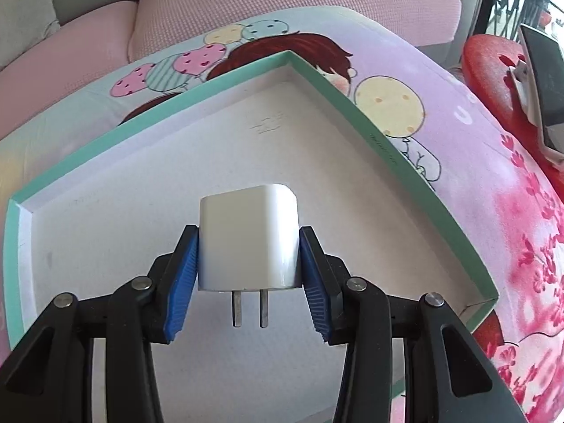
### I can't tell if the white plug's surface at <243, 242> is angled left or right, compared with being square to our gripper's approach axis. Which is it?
Left.

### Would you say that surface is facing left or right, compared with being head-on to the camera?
Left.

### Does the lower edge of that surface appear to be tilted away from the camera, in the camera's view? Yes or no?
No.

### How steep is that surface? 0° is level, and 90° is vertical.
14 degrees.

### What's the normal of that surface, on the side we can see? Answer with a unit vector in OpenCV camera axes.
x=-0.25, y=-0.24, z=-0.94

